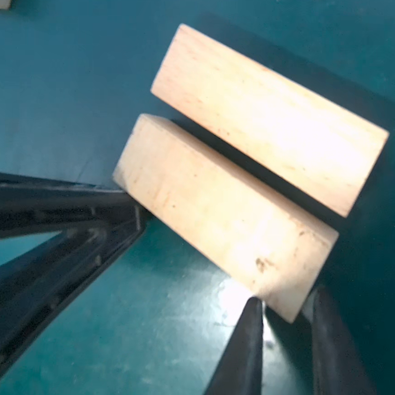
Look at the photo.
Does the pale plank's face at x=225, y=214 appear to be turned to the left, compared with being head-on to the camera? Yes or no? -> Yes
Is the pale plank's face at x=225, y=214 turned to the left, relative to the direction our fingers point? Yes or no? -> Yes
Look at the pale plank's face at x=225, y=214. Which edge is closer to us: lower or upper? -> The upper edge
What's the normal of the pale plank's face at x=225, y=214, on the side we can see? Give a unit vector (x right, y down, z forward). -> (-0.53, 0.09, -0.84)
